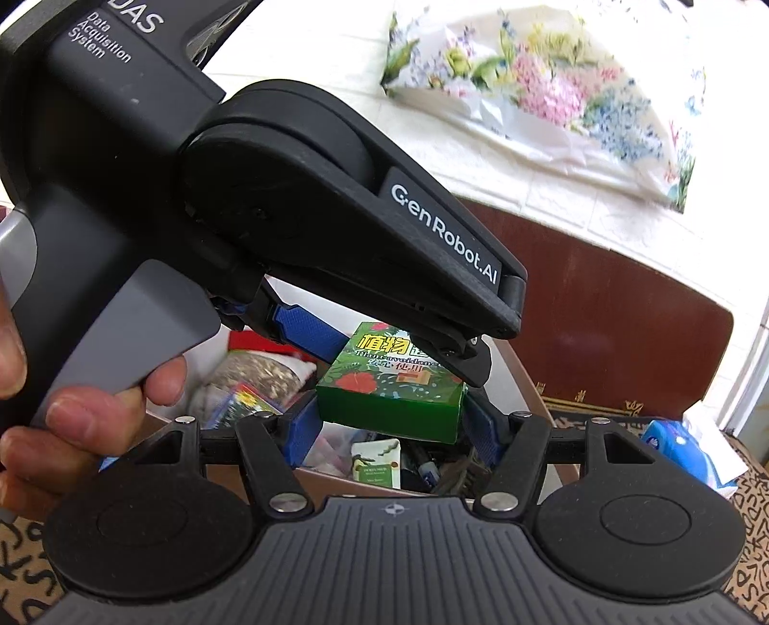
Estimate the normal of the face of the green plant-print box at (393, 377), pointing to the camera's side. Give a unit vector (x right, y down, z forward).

x=-0.02, y=-0.88, z=-0.47

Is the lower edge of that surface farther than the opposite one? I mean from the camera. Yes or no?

No.

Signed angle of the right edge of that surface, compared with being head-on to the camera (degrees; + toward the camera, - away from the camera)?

1

